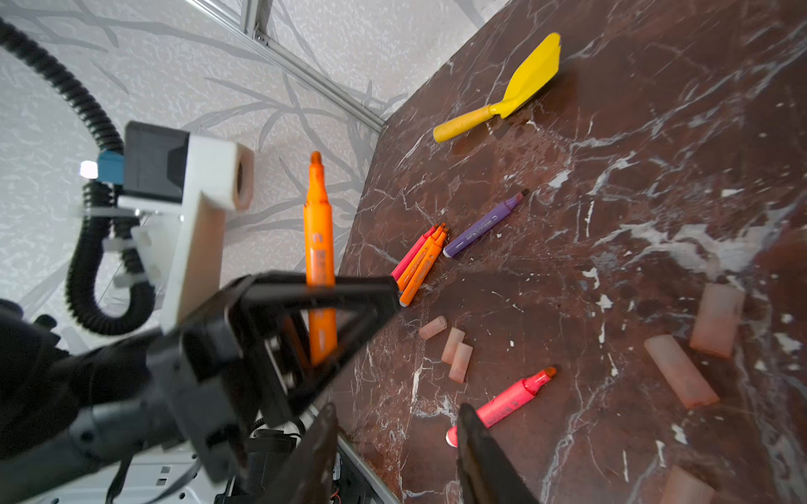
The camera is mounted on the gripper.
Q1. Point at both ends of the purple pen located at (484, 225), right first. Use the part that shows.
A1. (528, 190) and (445, 256)

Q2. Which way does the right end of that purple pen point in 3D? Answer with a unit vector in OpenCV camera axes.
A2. [0.62, -0.53, -0.58]

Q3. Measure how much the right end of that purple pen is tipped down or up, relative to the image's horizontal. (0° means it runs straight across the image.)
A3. 38 degrees up

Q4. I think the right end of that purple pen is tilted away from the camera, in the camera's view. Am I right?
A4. no

